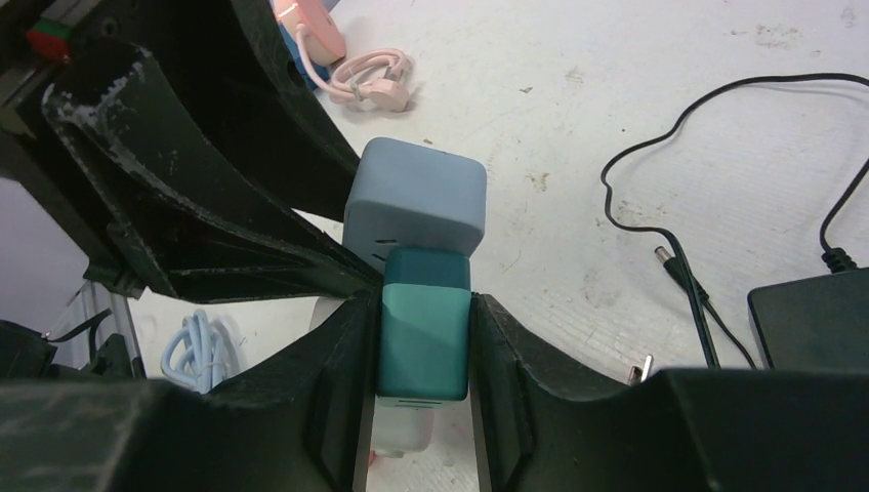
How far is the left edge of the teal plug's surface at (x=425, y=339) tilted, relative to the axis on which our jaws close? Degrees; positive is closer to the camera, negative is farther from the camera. 8
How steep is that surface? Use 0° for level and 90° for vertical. 40°
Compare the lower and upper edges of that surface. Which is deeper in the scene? the upper edge
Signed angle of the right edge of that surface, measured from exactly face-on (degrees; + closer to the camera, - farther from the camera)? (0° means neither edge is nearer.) -7
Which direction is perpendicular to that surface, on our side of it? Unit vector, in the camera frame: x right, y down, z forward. [0.14, -0.37, -0.92]
